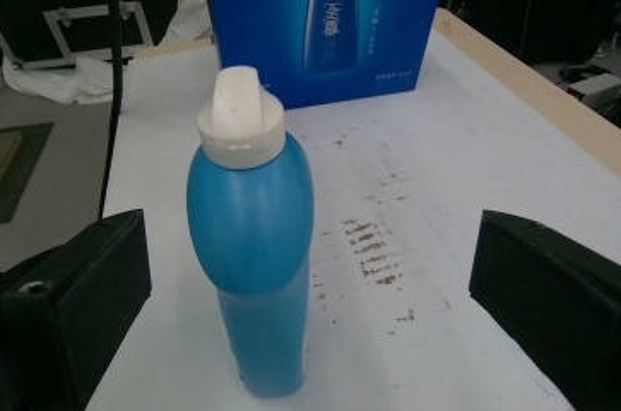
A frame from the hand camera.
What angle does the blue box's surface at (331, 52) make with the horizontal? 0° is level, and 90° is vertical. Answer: 90 degrees
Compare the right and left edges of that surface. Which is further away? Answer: right
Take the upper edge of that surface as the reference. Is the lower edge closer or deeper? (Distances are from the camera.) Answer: deeper
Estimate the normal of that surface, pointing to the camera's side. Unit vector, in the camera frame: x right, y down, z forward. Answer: x=0.24, y=0.71, z=-0.66
